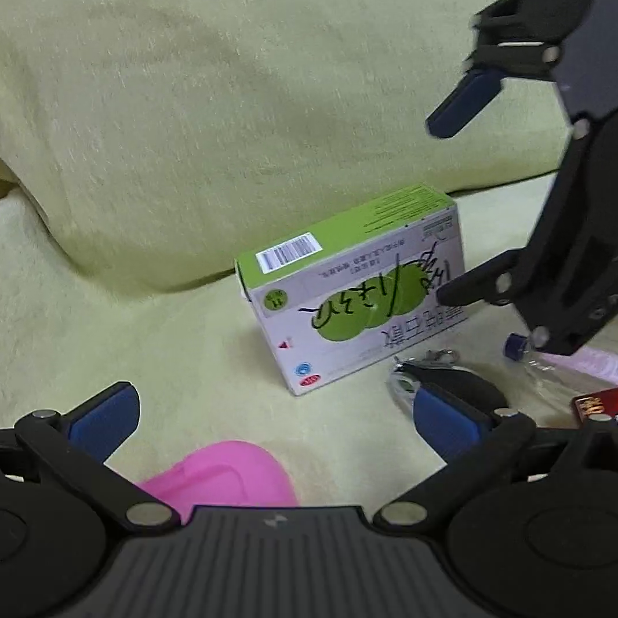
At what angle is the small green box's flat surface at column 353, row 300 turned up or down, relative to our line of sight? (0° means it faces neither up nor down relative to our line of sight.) down by 30°
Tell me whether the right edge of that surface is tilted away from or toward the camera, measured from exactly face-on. away from the camera
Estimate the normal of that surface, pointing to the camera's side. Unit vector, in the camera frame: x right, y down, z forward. (0.22, 0.49, -0.84)
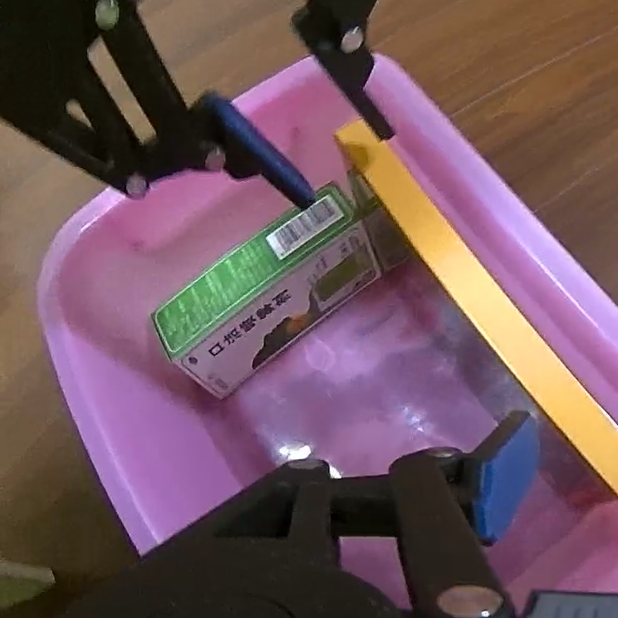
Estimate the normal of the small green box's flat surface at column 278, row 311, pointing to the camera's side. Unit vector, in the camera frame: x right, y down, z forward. (0.51, 0.70, -0.50)
